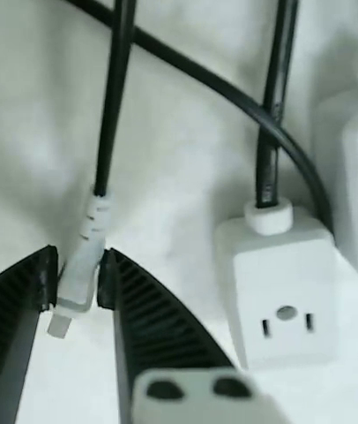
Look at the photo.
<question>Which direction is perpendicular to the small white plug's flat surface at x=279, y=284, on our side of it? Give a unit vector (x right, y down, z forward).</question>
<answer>[0.13, 0.42, -0.90]</answer>
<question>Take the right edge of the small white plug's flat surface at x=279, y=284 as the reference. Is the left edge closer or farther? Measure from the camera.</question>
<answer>closer</answer>
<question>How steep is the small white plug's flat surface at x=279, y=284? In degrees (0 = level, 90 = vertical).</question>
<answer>6 deg</answer>
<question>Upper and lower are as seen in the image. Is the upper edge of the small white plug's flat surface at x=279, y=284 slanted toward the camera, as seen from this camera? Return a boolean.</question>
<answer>true</answer>
